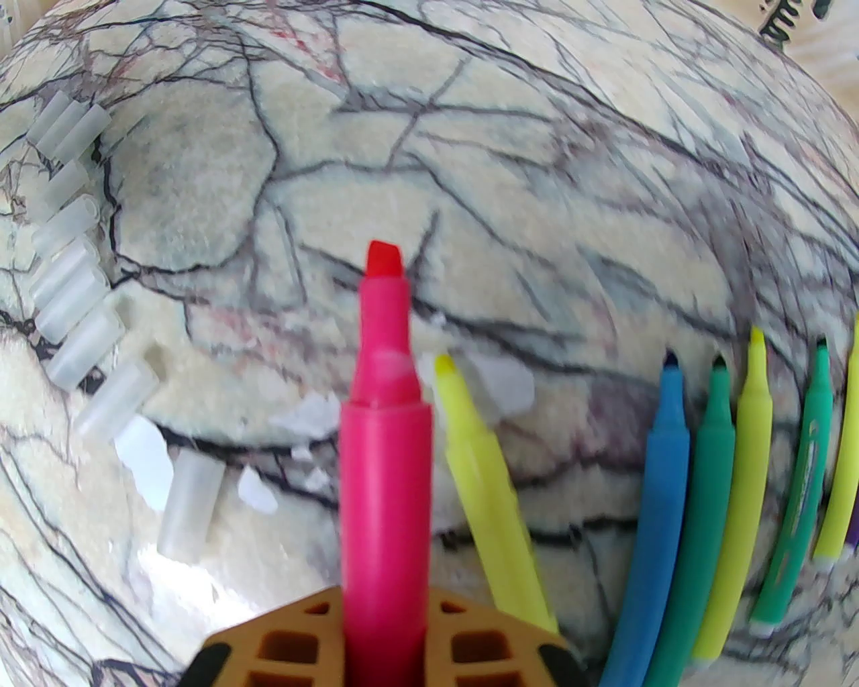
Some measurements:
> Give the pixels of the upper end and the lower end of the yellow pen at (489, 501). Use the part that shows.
(440, 355) and (533, 643)
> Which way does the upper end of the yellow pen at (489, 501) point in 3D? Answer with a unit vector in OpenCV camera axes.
(-0.32, -0.91, 0.27)
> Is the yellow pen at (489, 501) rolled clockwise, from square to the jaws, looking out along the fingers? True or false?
False
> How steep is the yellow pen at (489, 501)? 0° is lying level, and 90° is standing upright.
2 deg
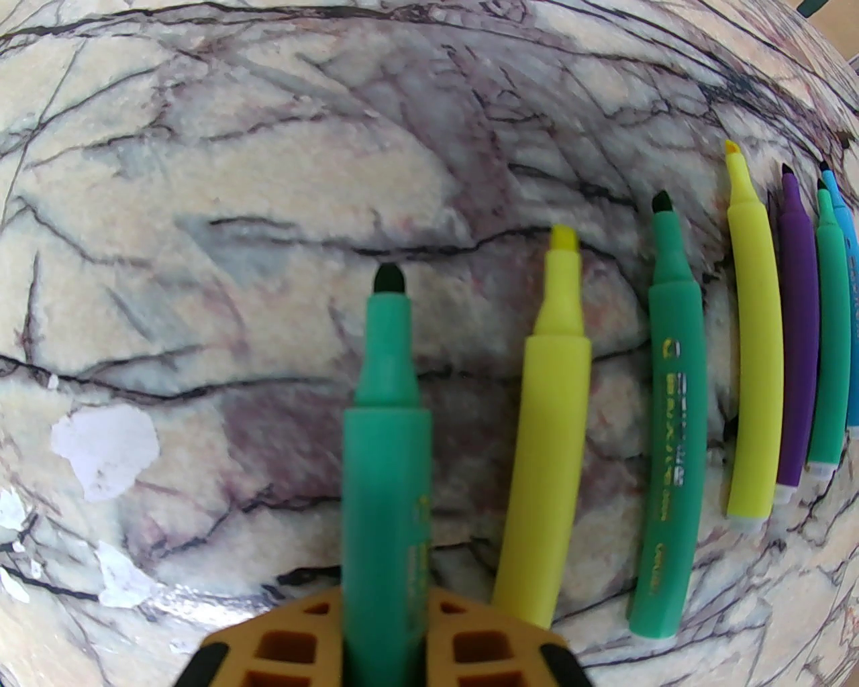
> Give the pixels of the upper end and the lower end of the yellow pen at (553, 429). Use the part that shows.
(561, 225) and (518, 626)
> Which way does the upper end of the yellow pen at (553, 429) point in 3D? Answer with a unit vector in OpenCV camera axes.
(0.10, -0.98, 0.15)
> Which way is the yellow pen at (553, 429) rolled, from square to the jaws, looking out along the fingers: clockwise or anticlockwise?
Clockwise
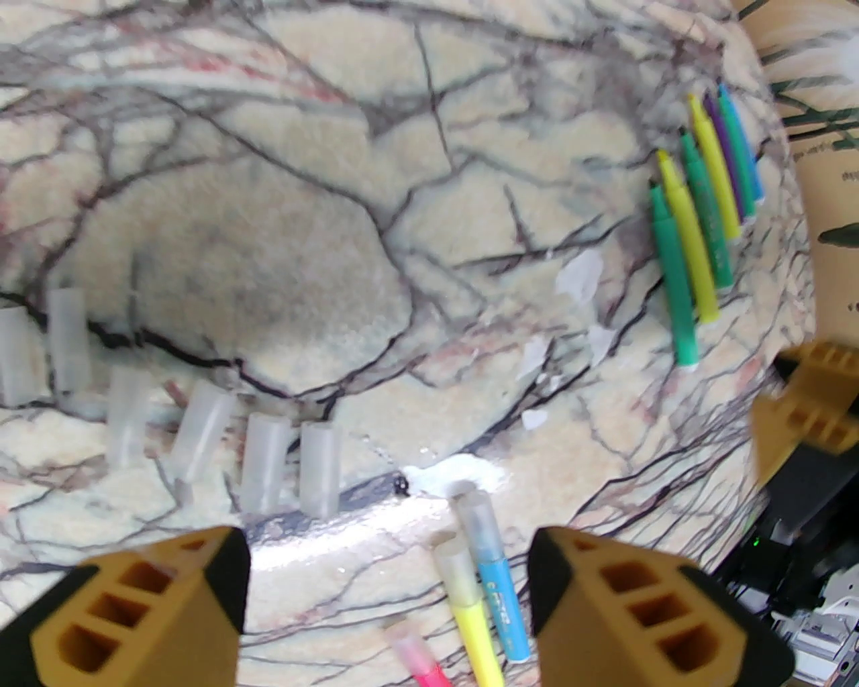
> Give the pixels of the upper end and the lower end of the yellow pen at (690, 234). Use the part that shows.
(661, 149) and (710, 322)
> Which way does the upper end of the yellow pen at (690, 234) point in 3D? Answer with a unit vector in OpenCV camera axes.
(-0.36, -0.91, -0.21)
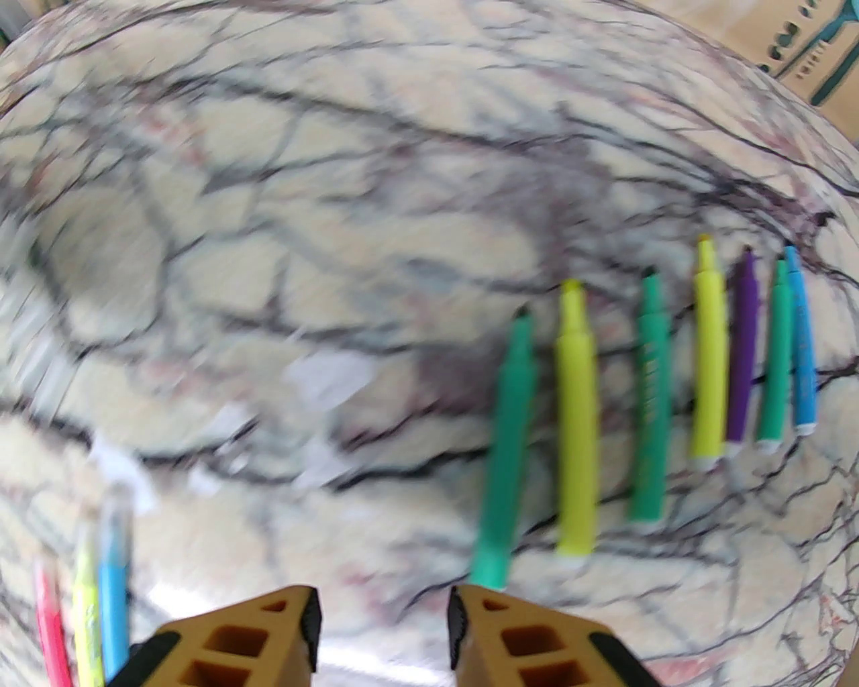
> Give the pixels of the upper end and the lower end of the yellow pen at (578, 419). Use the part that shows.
(569, 279) and (574, 557)
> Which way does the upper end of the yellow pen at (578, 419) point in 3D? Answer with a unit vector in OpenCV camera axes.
(0.01, -0.96, 0.26)
